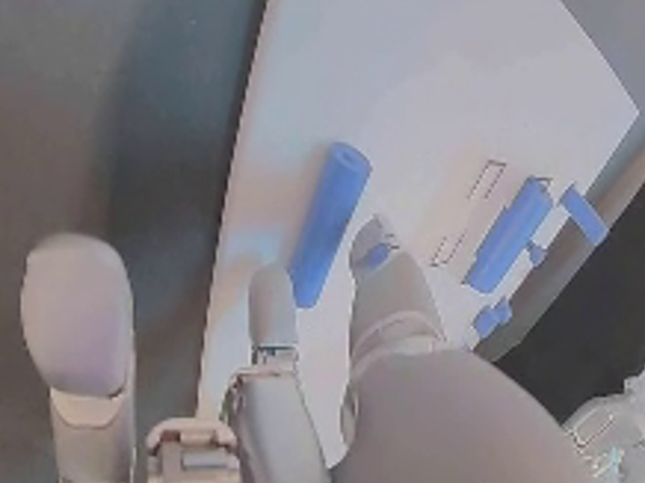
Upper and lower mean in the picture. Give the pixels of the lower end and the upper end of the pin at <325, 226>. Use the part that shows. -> <299, 304> and <353, 148>
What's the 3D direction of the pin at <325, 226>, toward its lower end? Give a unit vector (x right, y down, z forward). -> (-0.33, 0.77, 0.55)
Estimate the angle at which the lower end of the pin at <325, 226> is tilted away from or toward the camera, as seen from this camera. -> 32 deg away from the camera.
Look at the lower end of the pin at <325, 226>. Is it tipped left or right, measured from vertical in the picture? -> Left.
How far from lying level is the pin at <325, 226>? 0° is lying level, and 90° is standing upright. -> 2 deg.
